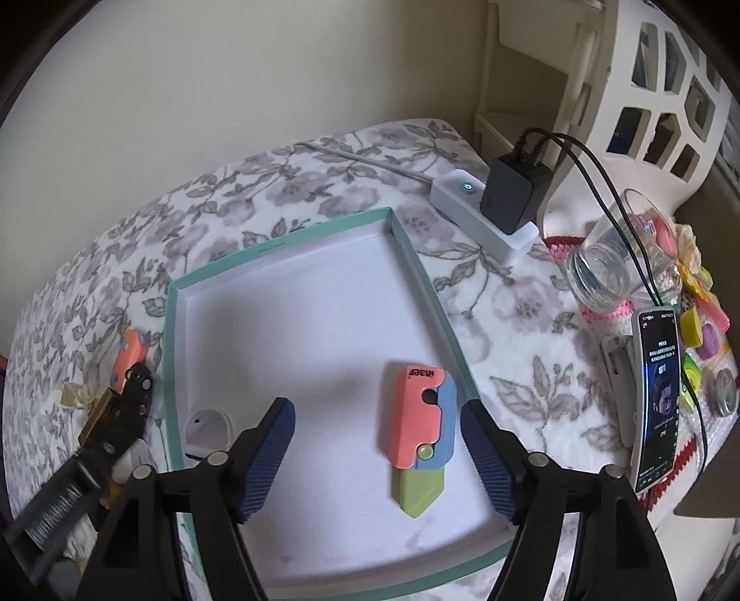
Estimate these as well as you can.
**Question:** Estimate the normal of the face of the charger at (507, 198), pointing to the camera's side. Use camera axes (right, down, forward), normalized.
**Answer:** [-0.78, 0.58, -0.24]

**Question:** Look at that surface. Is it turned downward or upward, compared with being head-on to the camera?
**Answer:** down

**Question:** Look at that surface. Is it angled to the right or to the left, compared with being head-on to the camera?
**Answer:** left

